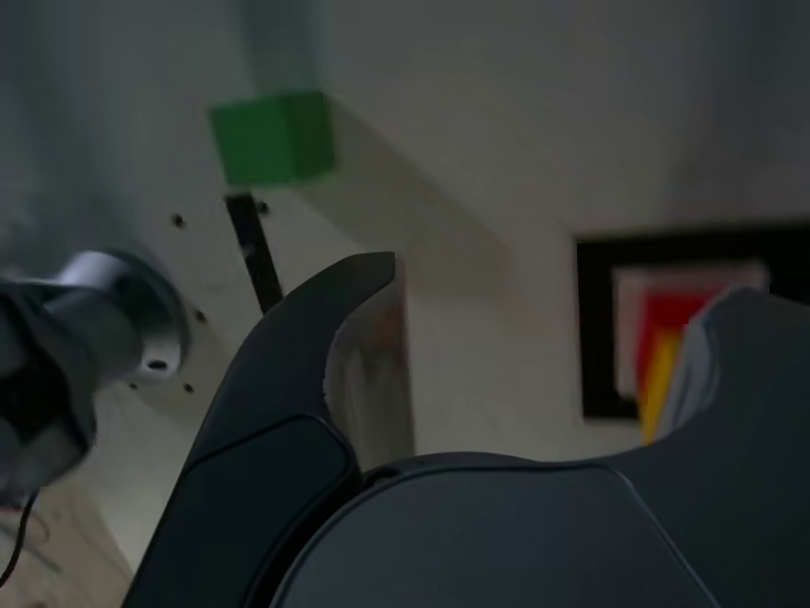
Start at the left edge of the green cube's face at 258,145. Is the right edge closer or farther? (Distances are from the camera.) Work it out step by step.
Normal (right, down, forward): (-0.33, 0.42, -0.84)
Result: closer
